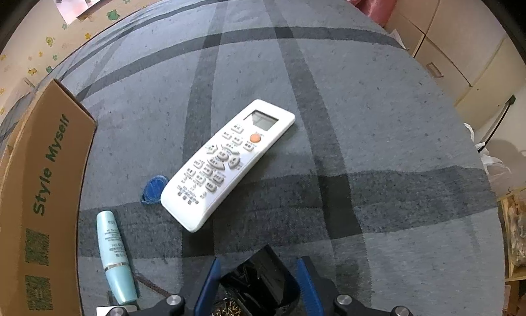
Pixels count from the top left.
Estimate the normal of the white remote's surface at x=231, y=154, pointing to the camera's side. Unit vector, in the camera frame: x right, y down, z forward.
x=-0.08, y=-0.59, z=-0.81
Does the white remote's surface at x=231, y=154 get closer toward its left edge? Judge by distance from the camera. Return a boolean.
False
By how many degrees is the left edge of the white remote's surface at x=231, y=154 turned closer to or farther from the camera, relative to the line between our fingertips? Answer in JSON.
{"direction": "farther", "degrees": 6}
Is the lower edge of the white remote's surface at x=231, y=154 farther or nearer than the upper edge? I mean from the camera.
Nearer
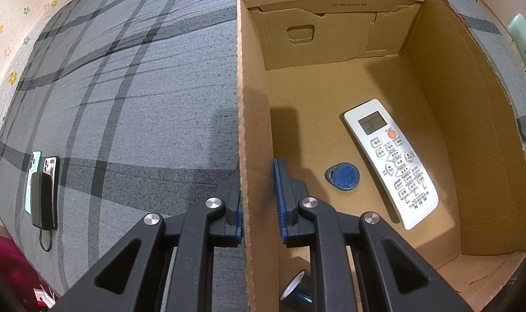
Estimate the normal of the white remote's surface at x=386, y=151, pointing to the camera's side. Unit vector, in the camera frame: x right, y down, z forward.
x=-0.21, y=-0.37, z=-0.90
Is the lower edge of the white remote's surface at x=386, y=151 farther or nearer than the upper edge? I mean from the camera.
Nearer
